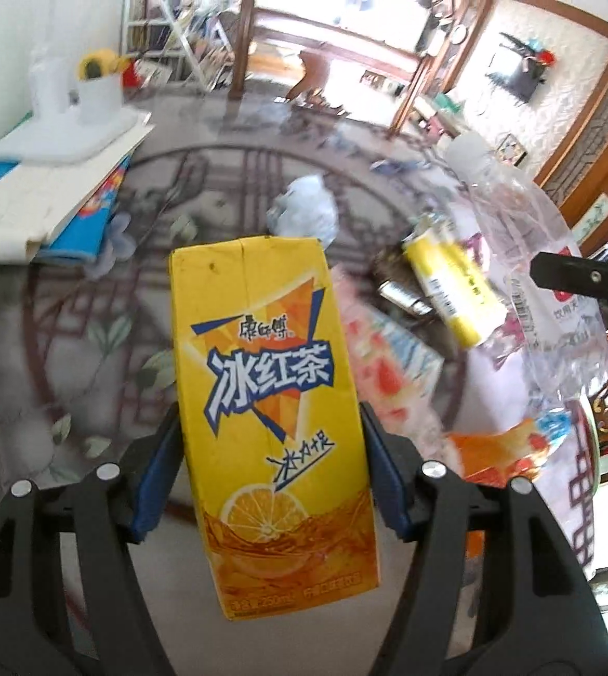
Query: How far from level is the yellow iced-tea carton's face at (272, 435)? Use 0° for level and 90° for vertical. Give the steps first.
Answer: Normal (right, down, forward): [0.24, -0.25, -0.94]
Up: [0.29, -0.47, -0.83]
Result: 14°
